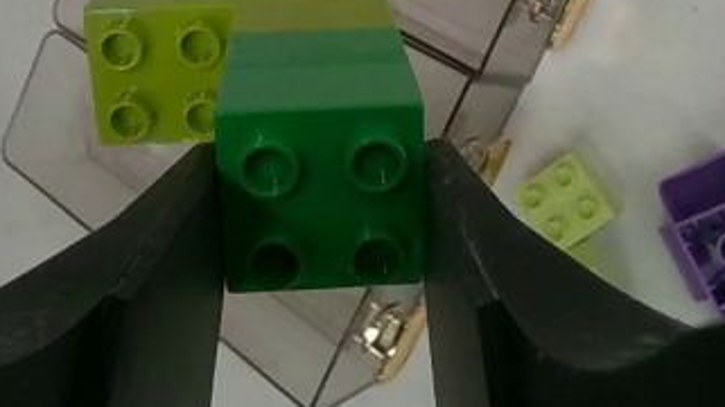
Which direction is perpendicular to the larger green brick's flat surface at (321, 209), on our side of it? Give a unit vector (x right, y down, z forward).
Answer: [0.07, 0.42, -0.90]
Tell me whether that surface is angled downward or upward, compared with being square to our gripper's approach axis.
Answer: Up.
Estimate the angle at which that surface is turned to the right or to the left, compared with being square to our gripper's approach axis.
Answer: 5° right.
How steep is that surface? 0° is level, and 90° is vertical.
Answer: 38°.
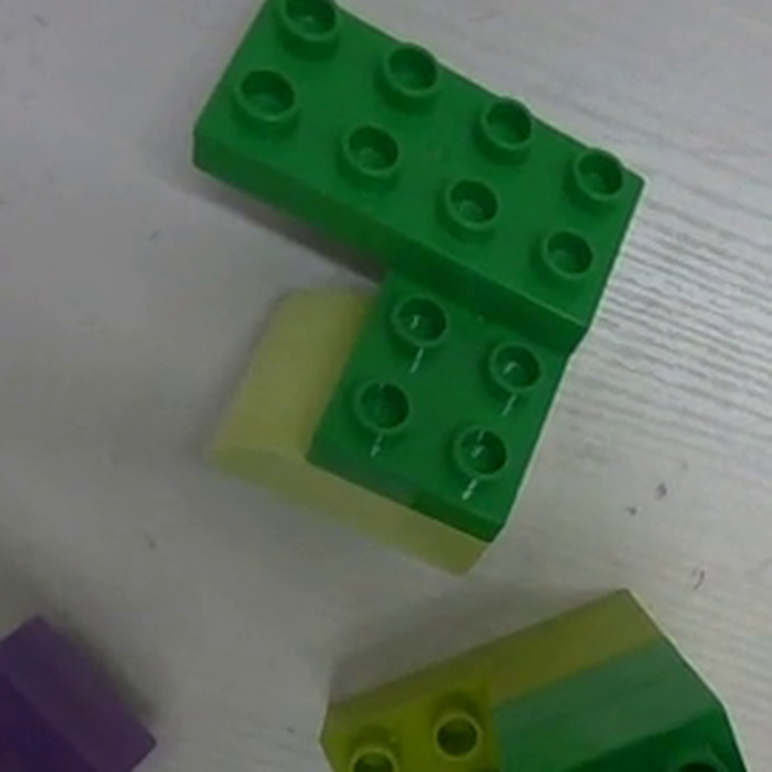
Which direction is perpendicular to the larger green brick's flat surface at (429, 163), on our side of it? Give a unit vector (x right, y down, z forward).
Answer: [0.14, -0.41, -0.90]
